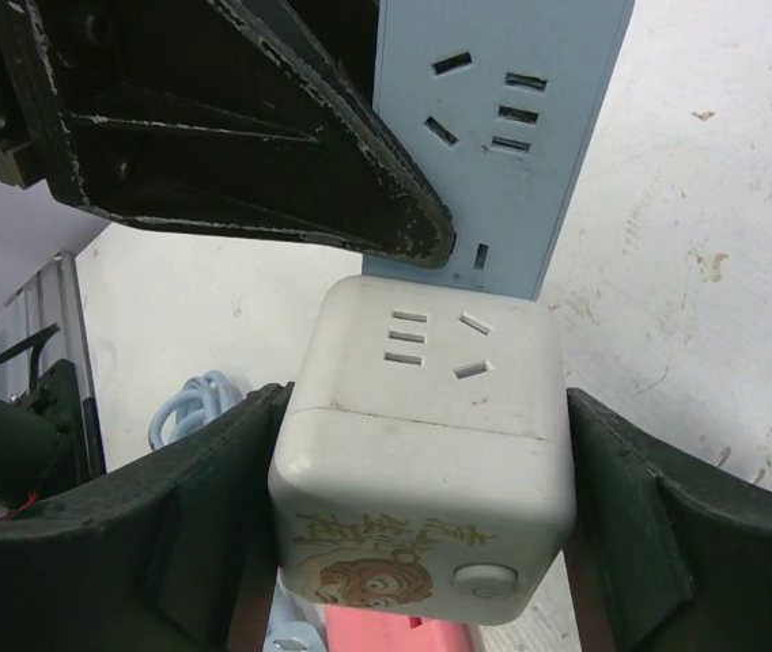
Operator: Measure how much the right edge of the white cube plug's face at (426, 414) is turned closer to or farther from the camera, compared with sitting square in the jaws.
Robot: 5 degrees farther
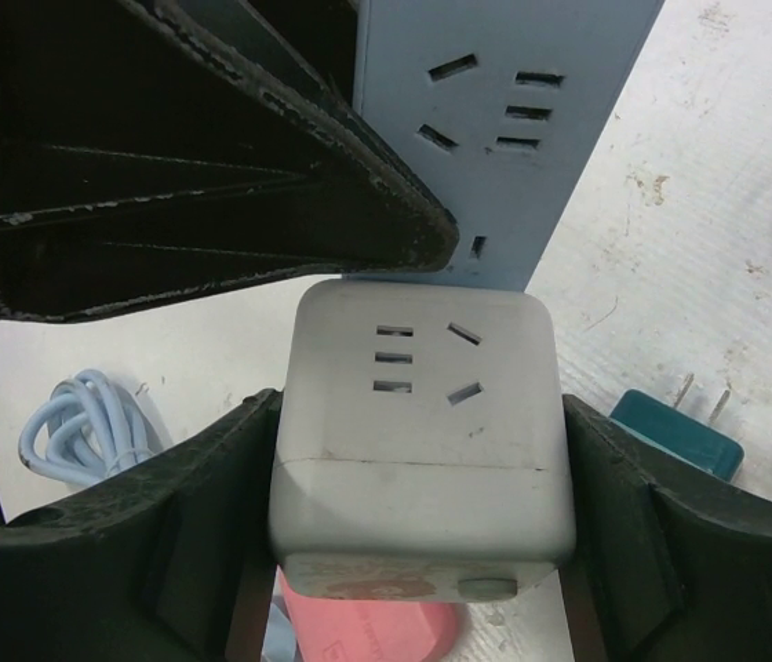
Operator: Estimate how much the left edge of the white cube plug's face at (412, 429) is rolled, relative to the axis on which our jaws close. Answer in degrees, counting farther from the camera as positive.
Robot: -4
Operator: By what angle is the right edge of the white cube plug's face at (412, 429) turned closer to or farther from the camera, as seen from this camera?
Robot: 3 degrees farther
